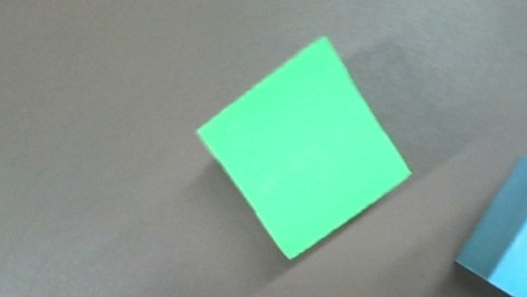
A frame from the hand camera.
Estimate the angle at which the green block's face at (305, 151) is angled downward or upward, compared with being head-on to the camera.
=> upward by 3 deg
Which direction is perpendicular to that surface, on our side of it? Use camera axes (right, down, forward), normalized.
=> (-0.11, -0.06, -0.99)
